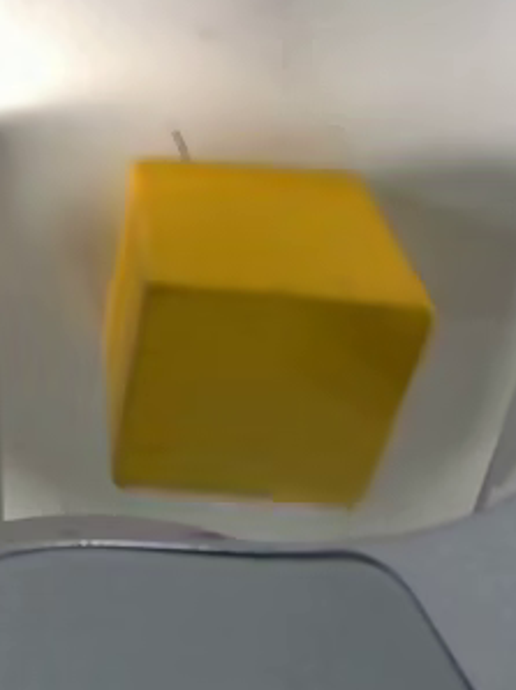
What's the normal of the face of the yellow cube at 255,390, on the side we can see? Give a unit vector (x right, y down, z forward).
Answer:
(0.16, 0.60, -0.79)
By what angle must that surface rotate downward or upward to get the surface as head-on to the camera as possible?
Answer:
Turn it 40 degrees up.
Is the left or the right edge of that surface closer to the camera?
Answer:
Left.
